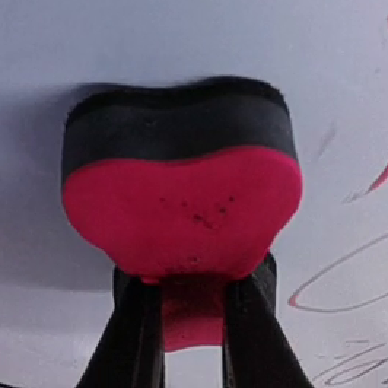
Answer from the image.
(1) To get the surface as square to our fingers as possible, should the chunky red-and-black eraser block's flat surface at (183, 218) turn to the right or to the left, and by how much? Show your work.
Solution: Normal (right, down, forward): x=0.03, y=0.69, z=-0.72
Fingers: x=-0.02, y=-0.68, z=0.73
Result: Turn it left by 1 degree.
